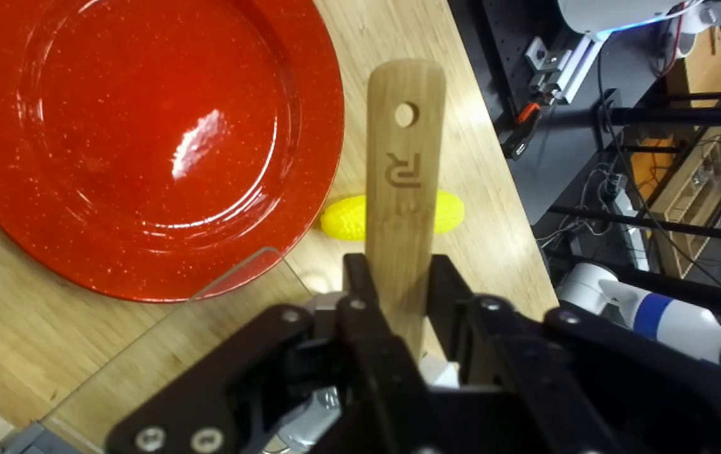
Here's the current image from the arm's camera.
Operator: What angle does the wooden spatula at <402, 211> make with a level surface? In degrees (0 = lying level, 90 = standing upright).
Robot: 3°
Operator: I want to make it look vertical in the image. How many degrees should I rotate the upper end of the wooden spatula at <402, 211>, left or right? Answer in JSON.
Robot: {"turn": "none", "degrees": 0}
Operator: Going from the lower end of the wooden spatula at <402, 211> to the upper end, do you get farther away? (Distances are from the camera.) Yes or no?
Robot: no
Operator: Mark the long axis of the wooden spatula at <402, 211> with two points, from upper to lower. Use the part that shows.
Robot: <403, 59> and <402, 360>
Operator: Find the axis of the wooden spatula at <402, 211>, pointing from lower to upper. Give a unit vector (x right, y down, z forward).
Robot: [-0.03, -0.95, -0.30]
